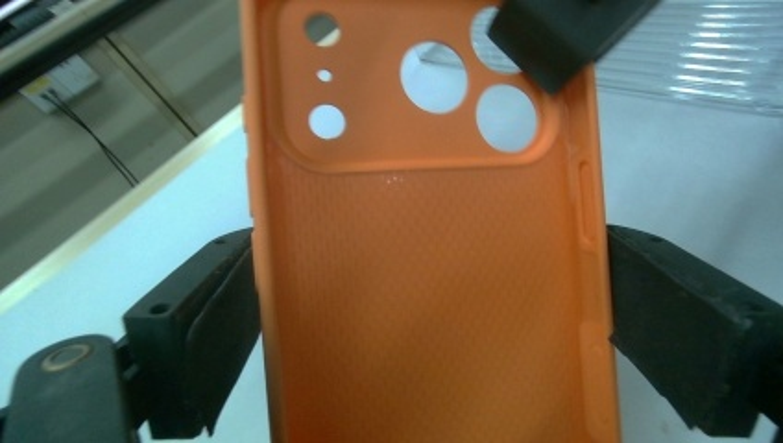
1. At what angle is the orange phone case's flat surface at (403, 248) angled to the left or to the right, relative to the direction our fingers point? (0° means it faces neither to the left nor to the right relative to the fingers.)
2 deg right.
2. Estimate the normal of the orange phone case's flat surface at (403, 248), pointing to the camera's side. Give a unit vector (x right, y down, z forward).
x=0.04, y=-0.09, z=-1.00
